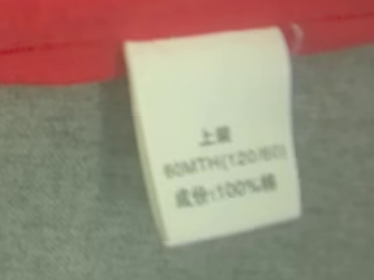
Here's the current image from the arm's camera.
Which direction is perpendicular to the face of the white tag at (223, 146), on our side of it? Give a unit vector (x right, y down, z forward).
x=0.54, y=-0.03, z=-0.84
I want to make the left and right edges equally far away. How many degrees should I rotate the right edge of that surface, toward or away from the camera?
turn it toward the camera by 35°
